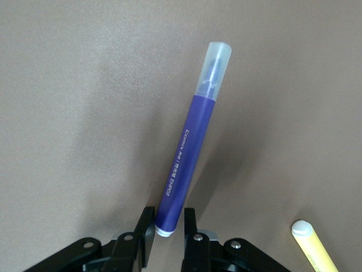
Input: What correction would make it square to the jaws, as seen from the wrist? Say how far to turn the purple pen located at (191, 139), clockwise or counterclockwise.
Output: turn it 18 degrees counterclockwise
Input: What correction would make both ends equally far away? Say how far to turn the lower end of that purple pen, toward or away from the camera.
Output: turn it 4 degrees toward the camera
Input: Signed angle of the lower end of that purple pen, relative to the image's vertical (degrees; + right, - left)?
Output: -17
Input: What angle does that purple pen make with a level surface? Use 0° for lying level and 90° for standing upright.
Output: 1 degree
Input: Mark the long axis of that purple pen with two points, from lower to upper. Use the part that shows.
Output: (161, 236) and (221, 42)
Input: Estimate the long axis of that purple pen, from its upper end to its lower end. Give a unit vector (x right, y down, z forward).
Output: (-0.29, 0.95, 0.06)
